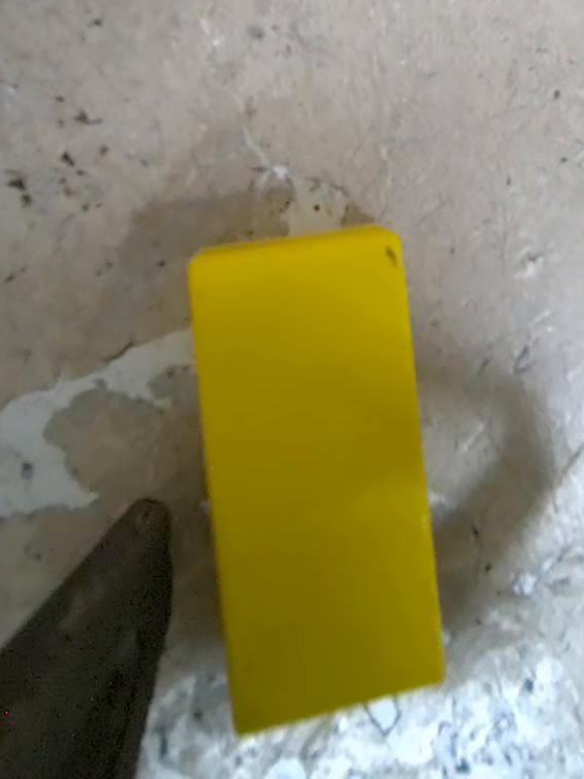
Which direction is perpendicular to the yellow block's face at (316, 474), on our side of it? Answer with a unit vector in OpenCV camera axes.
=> [0.01, 0.23, -0.97]
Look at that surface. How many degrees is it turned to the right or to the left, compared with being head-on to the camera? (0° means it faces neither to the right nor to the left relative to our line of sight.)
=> 3° right
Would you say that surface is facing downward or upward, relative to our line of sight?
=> Down
